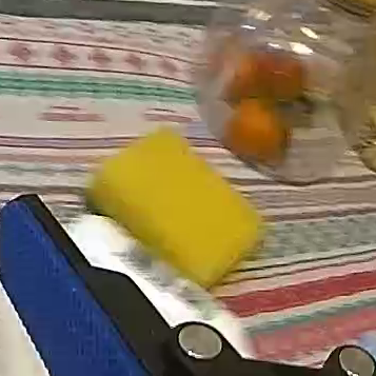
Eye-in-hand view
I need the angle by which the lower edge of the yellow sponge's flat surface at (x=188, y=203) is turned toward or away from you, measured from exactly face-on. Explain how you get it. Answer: Normal (right, down, forward): [0.39, -0.61, -0.69]
Result: 40 degrees toward
